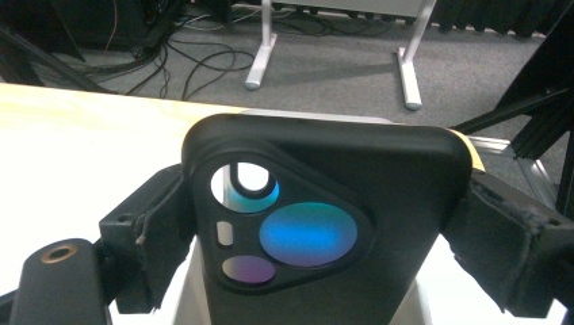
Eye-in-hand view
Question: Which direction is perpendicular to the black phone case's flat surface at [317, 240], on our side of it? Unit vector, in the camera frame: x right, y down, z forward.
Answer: [0.01, 0.47, -0.88]

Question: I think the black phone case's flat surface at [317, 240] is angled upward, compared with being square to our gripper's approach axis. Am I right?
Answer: no

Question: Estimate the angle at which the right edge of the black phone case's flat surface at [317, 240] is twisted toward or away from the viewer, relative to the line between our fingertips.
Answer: 0 degrees

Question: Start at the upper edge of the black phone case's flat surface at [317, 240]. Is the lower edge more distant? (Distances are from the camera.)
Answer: yes

